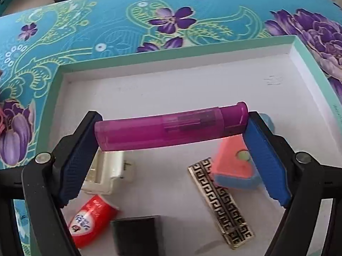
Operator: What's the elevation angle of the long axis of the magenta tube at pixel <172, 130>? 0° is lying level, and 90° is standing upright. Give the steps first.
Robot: Ends: left <95, 139>; right <248, 115>
Axis, right to left (right, down, forward): [-0.99, 0.16, -0.03]
Up: [-0.06, -0.40, -0.92]
Result: 1°
